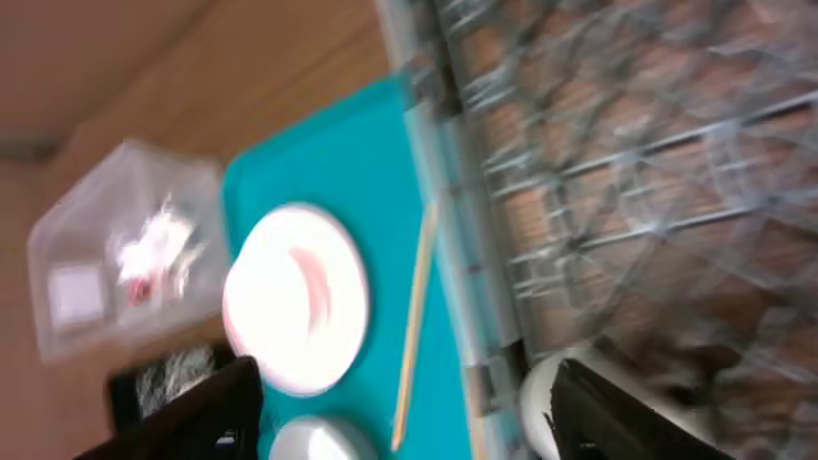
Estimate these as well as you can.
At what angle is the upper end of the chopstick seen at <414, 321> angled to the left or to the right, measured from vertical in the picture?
8° to the right.

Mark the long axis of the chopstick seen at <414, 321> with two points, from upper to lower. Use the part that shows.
<431, 204> and <396, 452>

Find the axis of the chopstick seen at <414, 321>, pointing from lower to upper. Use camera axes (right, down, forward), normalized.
[0.14, -0.99, -0.07]

